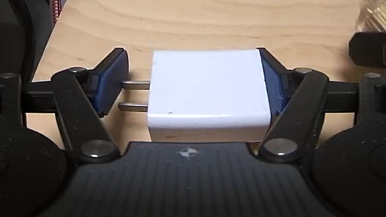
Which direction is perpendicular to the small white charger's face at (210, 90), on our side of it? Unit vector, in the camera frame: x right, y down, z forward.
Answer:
(-0.09, -0.53, -0.84)
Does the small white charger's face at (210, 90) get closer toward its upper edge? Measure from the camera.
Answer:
No.
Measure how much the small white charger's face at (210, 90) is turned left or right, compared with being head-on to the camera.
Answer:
3° left.
